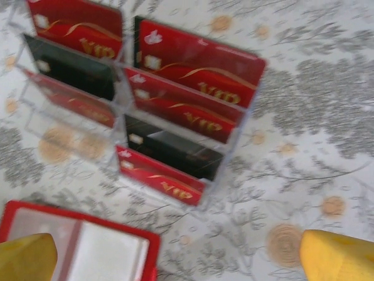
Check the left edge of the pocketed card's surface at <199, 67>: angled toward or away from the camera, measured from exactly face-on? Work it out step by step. Normal (right, down, forward): [-0.38, 0.63, -0.68]
Result: Away from the camera
